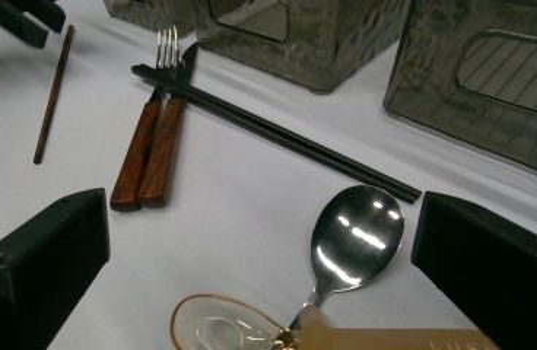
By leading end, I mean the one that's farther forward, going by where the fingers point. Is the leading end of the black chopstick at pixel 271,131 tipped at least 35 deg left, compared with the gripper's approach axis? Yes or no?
yes
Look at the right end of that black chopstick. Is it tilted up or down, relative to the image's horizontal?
down
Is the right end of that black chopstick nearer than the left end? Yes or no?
yes
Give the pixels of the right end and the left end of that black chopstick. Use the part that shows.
417,200 and 132,66
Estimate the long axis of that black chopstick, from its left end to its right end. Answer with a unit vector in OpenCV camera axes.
[0.80, 0.45, -0.40]
